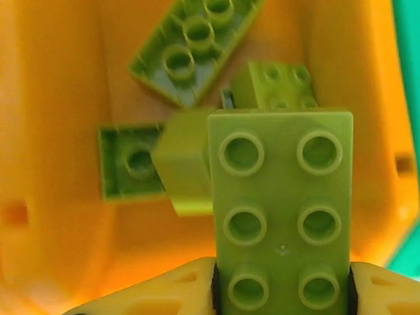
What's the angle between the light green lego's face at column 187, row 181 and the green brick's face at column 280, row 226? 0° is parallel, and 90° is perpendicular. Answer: 25 degrees.
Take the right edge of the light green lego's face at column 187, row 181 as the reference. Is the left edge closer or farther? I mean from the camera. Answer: Farther.
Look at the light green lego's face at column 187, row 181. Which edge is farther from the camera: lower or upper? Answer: Lower.
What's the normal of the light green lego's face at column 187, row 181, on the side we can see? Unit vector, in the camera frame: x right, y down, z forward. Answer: x=-0.24, y=0.59, z=-0.77
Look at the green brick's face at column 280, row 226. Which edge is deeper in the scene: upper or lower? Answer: Lower.
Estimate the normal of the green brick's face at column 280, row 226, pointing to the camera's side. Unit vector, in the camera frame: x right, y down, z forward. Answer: x=-0.20, y=0.19, z=-0.96
